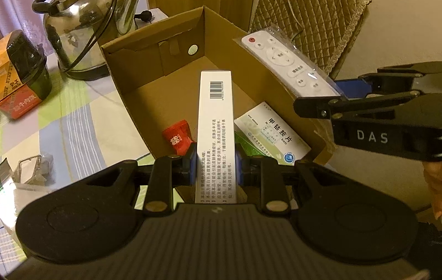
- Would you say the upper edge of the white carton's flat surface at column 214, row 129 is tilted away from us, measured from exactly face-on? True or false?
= True.
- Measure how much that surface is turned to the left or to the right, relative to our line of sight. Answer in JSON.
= {"direction": "none", "degrees": 0}
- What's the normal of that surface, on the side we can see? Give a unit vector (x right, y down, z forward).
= x=0.02, y=-0.37, z=-0.93
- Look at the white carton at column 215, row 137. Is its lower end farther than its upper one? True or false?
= False.
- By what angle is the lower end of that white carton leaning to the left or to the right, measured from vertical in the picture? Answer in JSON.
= {"direction": "none", "degrees": 0}
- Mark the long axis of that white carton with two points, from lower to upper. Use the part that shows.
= column 214, row 203 and column 216, row 70
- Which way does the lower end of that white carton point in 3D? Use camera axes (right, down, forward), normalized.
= x=0.00, y=0.93, z=-0.36
